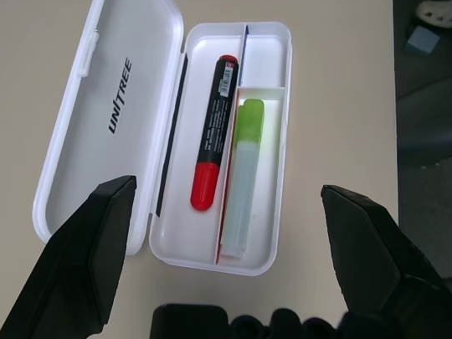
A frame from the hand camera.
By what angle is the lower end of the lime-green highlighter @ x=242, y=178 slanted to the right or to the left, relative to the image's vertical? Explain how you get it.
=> Ends: lower x=231, y=256; upper x=252, y=99
Result: Left by 8°
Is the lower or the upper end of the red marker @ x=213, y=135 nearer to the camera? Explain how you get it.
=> Ends: lower x=198, y=210; upper x=229, y=55
Axis, upper to lower (right, down, forward): [-0.17, 0.94, -0.30]
Result: Lower
